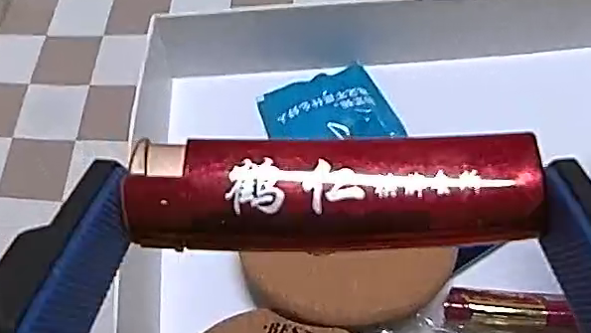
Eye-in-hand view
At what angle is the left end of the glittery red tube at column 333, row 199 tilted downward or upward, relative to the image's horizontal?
2 degrees down.
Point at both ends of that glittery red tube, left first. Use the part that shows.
column 121, row 199 and column 545, row 184
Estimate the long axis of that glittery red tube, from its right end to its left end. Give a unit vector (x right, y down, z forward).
x=-1.00, y=0.03, z=0.05
